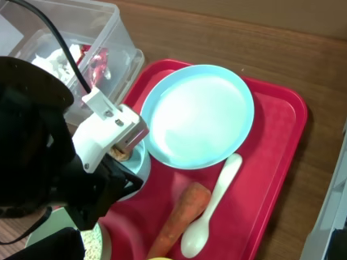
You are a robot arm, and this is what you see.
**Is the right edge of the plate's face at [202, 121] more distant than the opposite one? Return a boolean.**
false

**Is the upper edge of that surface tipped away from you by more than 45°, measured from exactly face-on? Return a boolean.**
false

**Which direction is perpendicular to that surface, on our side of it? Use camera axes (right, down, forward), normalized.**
x=-0.30, y=-0.43, z=-0.85

